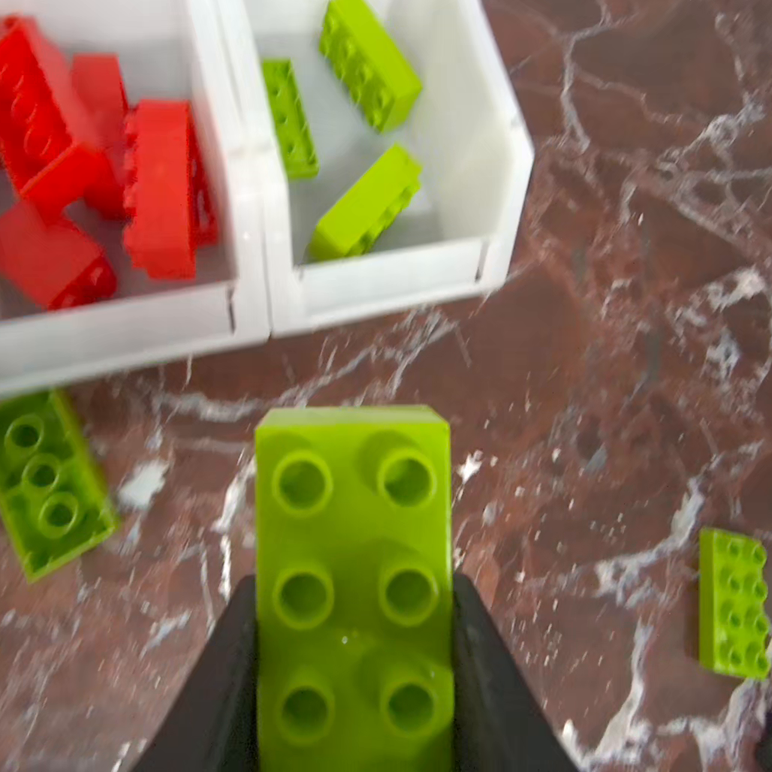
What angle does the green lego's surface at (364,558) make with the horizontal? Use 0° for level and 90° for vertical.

17°

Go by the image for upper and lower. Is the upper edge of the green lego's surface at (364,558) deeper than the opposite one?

nope

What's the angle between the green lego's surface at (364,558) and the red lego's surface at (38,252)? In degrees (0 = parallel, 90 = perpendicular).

16°

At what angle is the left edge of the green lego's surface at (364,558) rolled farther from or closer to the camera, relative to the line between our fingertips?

closer to the camera by 2°

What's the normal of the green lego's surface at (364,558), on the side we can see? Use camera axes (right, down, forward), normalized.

[0.10, 0.08, -0.99]

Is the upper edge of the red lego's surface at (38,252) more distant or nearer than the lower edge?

more distant

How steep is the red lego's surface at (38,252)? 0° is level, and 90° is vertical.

3°

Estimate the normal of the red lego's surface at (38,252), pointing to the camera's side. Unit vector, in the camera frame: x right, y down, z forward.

[0.30, -0.10, -0.95]

